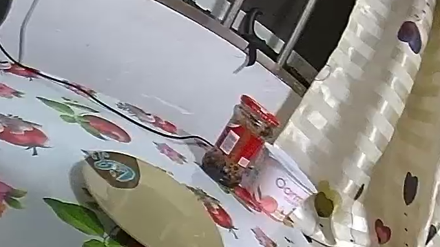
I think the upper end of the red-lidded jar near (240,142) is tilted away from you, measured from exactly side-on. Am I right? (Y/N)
N
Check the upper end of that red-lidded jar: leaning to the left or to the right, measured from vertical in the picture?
to the right
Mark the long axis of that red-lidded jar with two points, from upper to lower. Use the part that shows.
(263,105) and (215,179)
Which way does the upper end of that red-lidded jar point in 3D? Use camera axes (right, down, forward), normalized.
x=0.55, y=-0.82, z=-0.15
